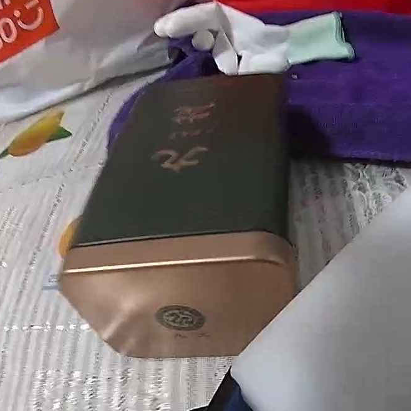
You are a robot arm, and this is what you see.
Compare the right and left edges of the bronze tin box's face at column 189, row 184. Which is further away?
left

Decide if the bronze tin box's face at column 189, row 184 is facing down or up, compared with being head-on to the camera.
up

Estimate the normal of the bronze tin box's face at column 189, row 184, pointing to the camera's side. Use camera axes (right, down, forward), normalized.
x=-0.21, y=-0.70, z=-0.68

